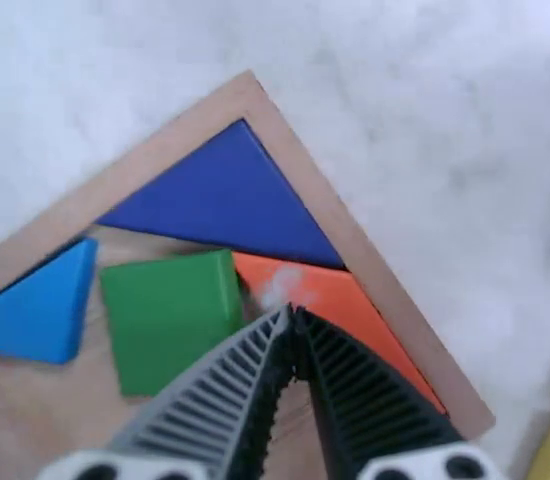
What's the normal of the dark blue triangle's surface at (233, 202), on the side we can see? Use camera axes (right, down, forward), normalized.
(-0.05, -0.01, -1.00)
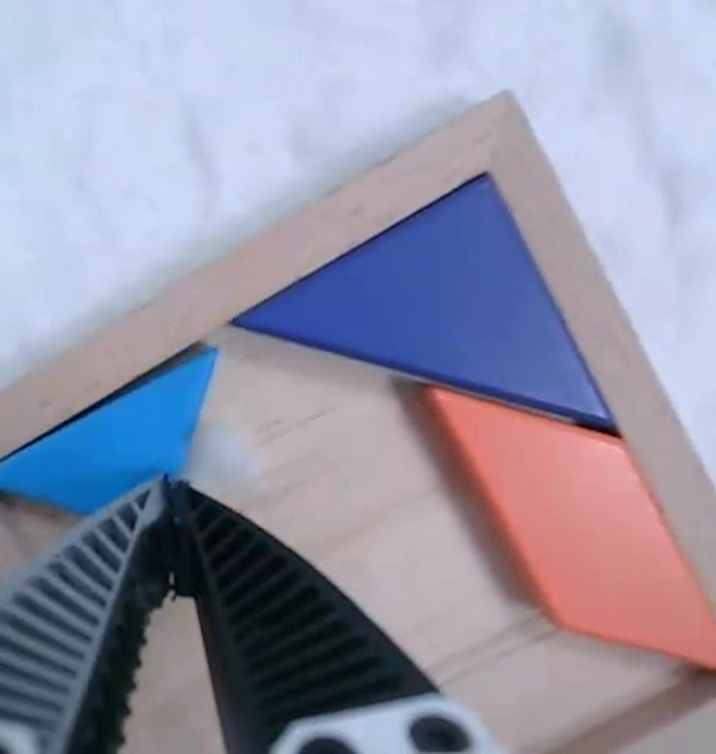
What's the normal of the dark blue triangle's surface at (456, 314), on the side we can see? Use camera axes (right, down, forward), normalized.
(0.17, 0.11, -0.98)
